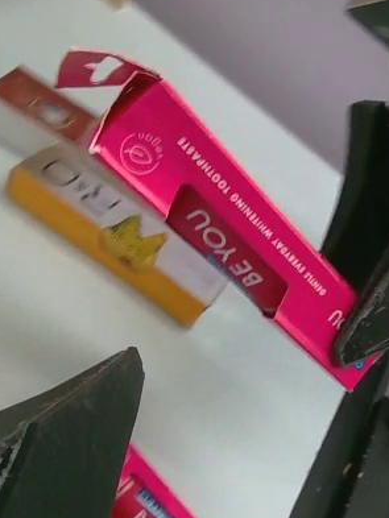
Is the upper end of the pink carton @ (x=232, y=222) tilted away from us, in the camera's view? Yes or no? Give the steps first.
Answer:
Ends: upper (x=71, y=50); lower (x=371, y=371)
Axis, lower to upper (right, down, forward): (-0.67, -0.65, -0.36)
Result: No.
